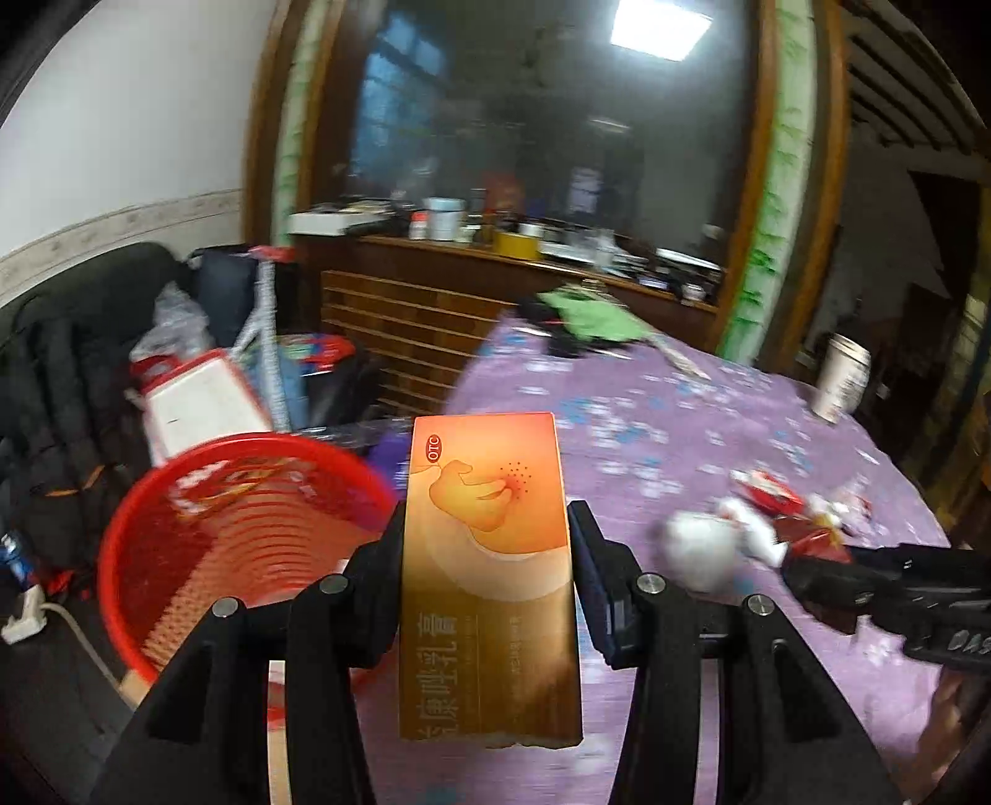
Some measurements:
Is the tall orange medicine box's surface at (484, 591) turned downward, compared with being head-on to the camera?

Nope.

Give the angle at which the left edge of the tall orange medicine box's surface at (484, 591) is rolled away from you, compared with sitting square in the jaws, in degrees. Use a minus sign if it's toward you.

1

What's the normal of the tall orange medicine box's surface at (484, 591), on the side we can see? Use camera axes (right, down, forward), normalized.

x=0.01, y=-0.63, z=-0.77

